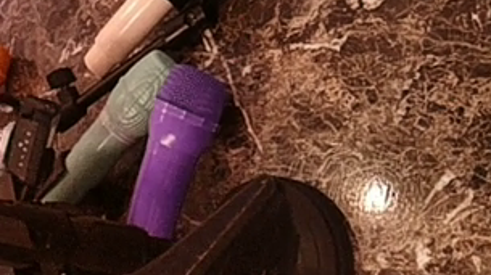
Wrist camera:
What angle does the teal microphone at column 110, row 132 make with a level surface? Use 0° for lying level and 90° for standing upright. 1°
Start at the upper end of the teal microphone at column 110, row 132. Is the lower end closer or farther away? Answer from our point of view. Farther away
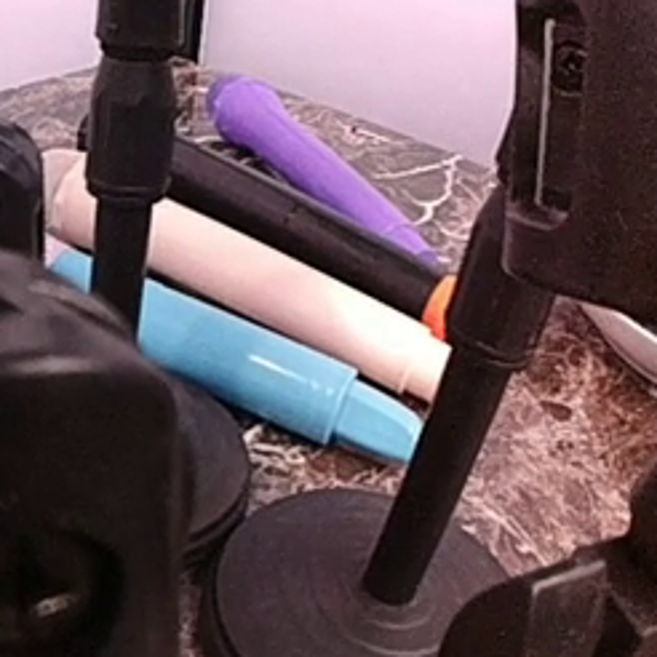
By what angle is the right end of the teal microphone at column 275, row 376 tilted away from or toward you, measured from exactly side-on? Toward me by 7°
